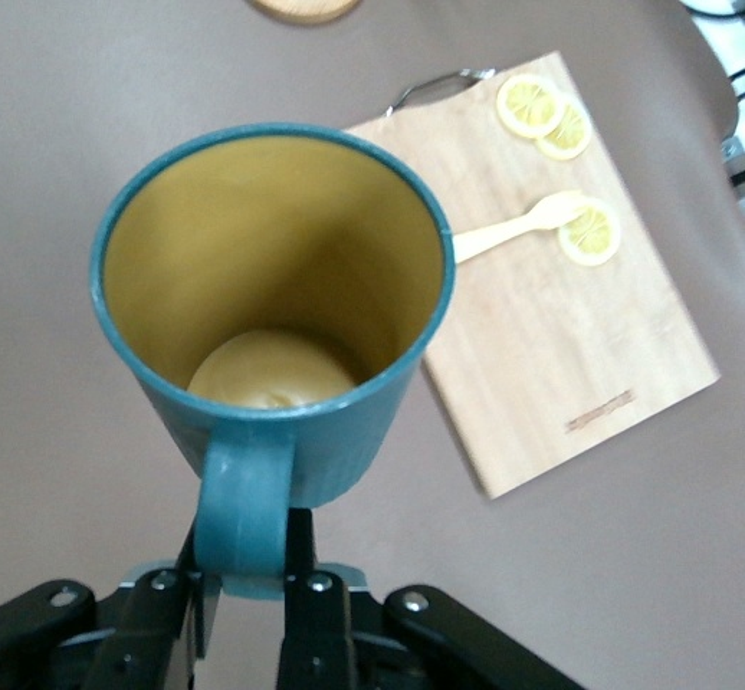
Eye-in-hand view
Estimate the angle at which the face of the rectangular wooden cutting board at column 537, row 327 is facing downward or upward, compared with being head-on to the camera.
Up by 10°.

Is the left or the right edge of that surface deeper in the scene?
Right.

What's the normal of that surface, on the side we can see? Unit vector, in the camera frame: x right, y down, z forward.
(0.28, -0.12, -0.95)

